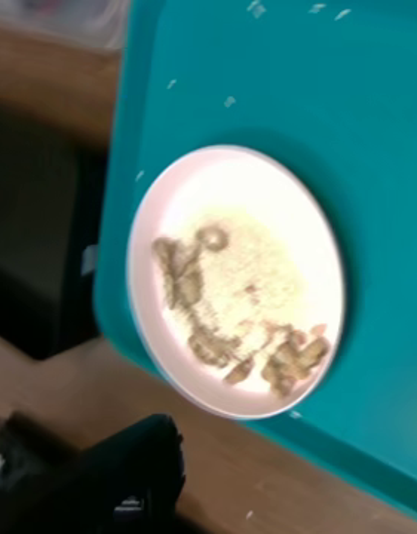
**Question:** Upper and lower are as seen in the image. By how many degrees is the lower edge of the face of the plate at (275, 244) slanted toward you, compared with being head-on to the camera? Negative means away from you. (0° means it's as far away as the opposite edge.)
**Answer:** -4

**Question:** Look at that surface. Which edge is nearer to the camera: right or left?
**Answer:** Right.

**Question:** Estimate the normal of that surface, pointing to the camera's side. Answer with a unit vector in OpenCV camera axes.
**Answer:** [-0.68, 0.09, -0.73]

